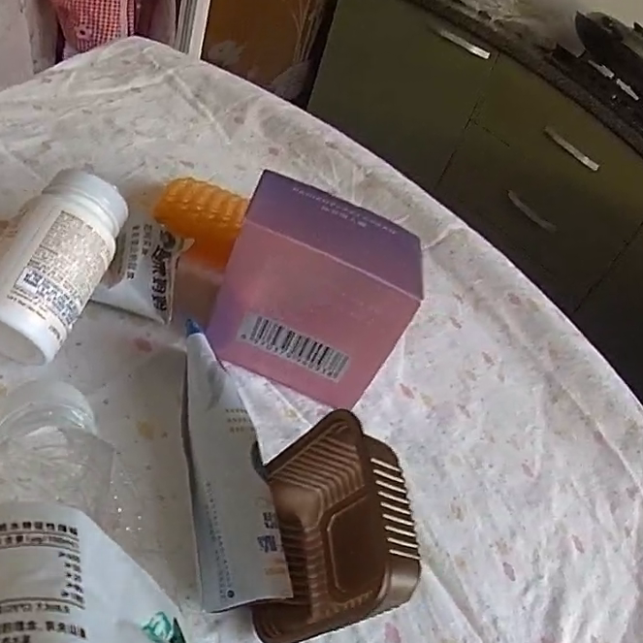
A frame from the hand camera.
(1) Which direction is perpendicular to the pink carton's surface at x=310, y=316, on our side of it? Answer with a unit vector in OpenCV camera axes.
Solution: x=-0.14, y=0.58, z=-0.80
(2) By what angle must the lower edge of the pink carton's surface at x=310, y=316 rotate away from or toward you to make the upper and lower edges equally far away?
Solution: turn it 36° toward me
